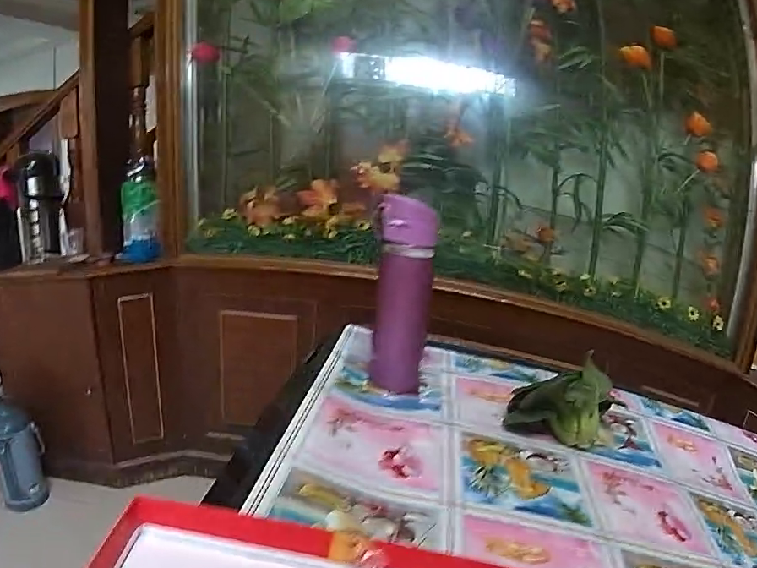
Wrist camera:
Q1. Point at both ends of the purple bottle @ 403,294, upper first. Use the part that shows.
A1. 411,196 and 392,393

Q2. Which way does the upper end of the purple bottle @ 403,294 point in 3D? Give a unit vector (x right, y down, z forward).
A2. x=0.10, y=-0.97, z=-0.22

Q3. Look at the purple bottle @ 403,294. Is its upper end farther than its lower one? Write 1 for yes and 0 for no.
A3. 0

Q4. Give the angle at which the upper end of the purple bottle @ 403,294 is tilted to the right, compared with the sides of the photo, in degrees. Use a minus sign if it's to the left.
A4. 6

